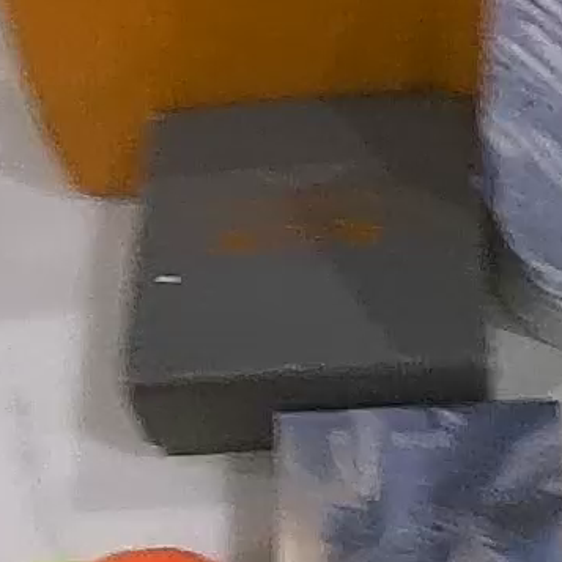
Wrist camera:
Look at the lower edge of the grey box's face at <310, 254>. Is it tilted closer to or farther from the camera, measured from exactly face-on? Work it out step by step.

Normal (right, down, forward): [-0.14, -0.59, -0.80]
Result: closer

